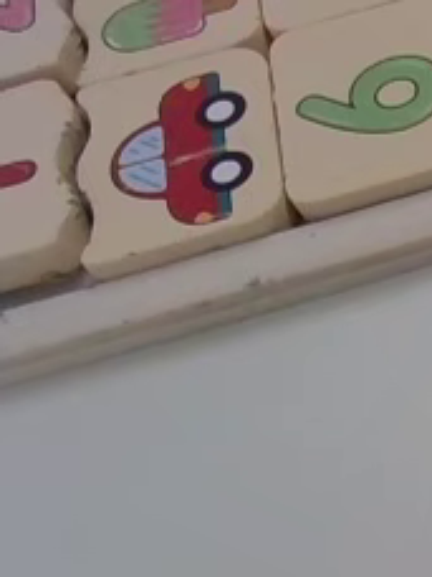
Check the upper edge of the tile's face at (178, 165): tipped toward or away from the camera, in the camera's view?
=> away
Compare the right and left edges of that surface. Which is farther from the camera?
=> left
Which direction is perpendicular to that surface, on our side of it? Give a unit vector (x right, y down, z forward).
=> (-0.47, -0.63, -0.62)
